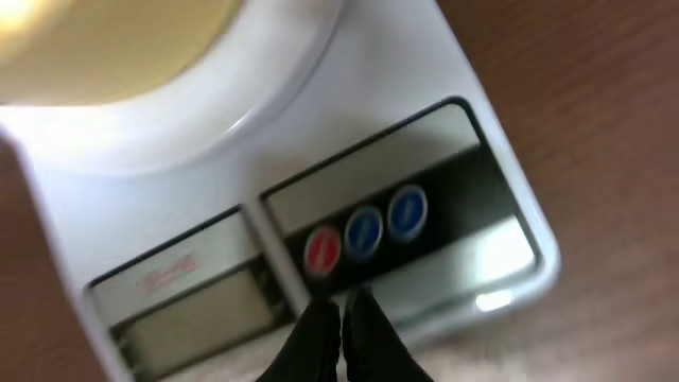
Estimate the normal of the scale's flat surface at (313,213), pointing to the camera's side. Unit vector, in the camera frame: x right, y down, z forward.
(-0.16, 0.06, -0.99)

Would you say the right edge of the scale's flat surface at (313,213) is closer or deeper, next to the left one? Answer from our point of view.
closer

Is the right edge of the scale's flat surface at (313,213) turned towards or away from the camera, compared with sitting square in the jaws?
towards the camera

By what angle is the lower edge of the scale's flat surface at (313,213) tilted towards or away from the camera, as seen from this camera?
away from the camera by 7°

